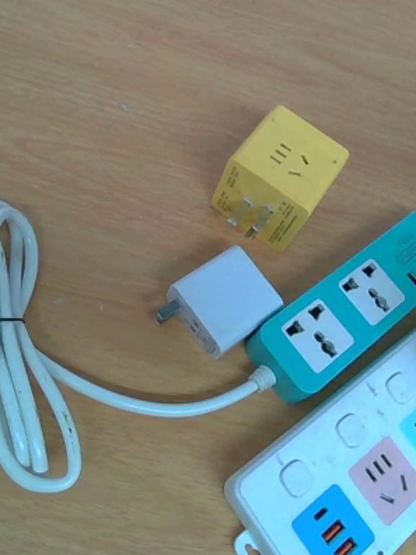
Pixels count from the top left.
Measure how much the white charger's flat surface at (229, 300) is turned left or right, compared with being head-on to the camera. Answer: 14 deg right
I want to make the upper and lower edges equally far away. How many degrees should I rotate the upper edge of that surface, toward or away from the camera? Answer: turn it 21 deg toward the camera
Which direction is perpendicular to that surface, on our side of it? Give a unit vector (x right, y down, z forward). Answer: x=0.19, y=-0.38, z=-0.91
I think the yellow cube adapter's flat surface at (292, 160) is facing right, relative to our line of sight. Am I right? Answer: yes
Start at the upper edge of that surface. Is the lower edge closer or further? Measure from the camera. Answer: closer
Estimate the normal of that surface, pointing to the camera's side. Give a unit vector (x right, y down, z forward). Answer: x=0.20, y=-0.38, z=-0.90
